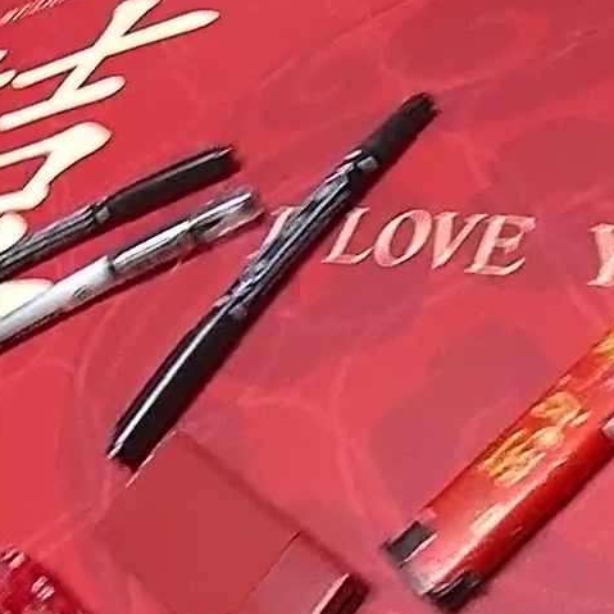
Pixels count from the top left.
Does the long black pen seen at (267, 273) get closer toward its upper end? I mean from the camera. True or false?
False
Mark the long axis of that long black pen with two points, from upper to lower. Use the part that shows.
(430, 97) and (118, 462)
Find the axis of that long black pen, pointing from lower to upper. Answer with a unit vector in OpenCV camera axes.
(0.62, -0.75, 0.22)
